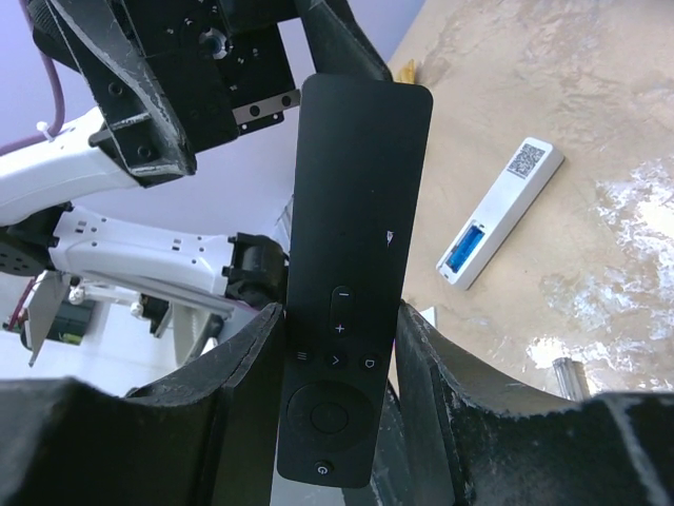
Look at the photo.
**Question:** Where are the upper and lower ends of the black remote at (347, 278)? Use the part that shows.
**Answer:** (369, 79) and (323, 485)

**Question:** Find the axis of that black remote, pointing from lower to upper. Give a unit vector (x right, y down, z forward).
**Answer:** x=0.10, y=-0.95, z=-0.29

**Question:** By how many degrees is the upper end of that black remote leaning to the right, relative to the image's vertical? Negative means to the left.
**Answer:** 6

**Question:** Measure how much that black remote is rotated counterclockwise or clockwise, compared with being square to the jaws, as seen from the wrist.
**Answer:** 7 deg clockwise

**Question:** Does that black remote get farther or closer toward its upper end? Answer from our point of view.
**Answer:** closer

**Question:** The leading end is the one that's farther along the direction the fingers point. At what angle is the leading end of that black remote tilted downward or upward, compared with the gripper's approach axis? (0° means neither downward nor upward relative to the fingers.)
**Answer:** 58 deg upward

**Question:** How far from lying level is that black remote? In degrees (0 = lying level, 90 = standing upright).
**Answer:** 23 deg

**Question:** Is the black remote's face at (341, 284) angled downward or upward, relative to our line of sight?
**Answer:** downward

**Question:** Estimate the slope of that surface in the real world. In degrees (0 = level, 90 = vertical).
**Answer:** 67 deg

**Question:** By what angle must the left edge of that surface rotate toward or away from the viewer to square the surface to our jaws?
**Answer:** turn it 1 deg toward the viewer

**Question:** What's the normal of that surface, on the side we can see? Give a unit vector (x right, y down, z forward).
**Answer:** x=-0.03, y=0.29, z=-0.96

